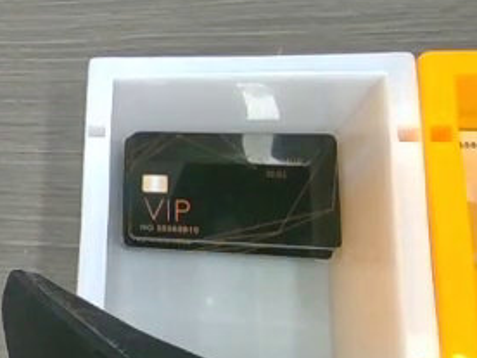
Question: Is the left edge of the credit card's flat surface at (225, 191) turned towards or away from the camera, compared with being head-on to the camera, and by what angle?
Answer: towards by 12°

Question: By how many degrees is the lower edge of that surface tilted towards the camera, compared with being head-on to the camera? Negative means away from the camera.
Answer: 16

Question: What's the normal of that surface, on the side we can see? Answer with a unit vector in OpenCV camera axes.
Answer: x=0.21, y=-0.29, z=-0.93

